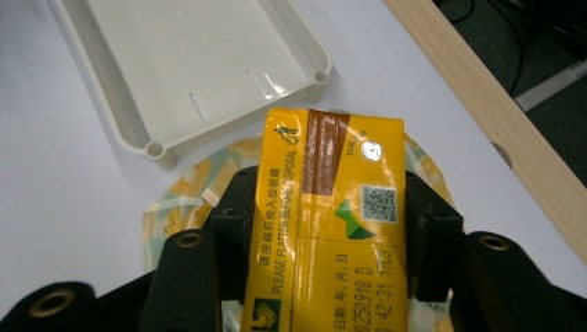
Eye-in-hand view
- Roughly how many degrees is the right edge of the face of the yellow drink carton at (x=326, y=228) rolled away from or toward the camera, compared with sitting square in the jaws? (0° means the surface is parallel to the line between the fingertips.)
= 0 degrees
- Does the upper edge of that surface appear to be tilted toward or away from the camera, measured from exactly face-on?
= away
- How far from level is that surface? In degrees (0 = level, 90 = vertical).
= 7 degrees
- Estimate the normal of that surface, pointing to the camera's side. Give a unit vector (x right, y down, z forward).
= (0.02, -0.34, -0.94)
